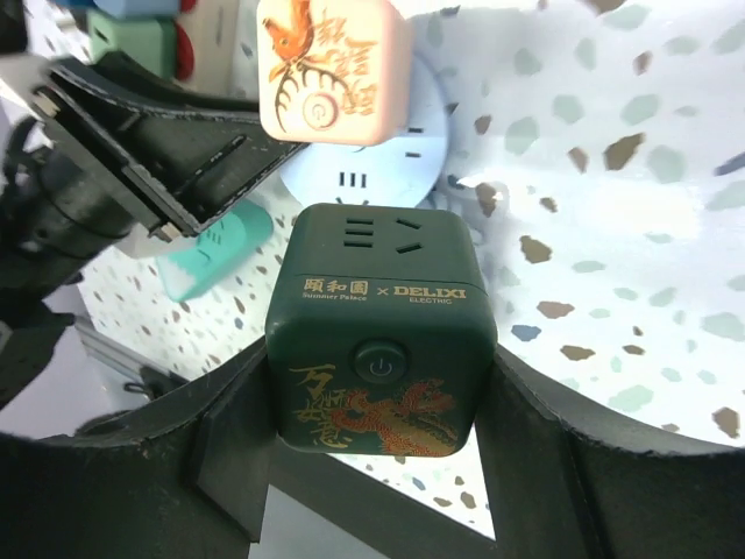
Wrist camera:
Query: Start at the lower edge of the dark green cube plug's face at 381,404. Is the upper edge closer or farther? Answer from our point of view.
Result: Closer.
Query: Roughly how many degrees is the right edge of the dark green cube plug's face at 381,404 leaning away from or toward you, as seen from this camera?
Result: 4 degrees toward me.
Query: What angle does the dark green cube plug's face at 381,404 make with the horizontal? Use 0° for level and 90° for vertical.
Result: 31 degrees.
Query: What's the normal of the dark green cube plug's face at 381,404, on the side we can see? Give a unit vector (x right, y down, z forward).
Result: x=-0.06, y=0.50, z=-0.87
